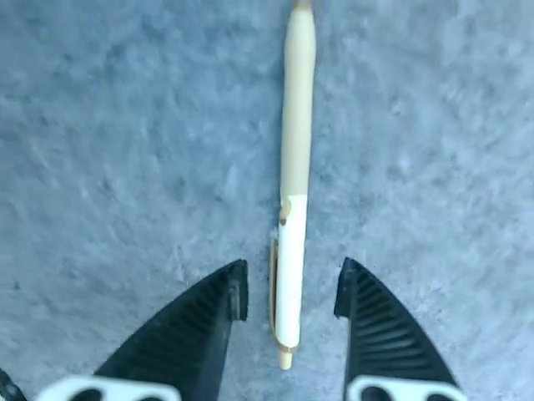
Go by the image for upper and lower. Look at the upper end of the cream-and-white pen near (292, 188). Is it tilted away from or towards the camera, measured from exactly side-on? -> Towards.
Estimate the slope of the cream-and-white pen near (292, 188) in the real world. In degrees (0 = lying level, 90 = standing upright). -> 2°.
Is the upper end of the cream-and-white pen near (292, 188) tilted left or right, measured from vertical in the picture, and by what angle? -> Right by 4°.
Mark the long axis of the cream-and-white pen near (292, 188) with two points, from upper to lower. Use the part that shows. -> (305, 0) and (281, 369)
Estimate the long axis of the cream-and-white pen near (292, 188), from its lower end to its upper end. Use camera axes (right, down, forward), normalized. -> x=0.04, y=-0.93, z=-0.35
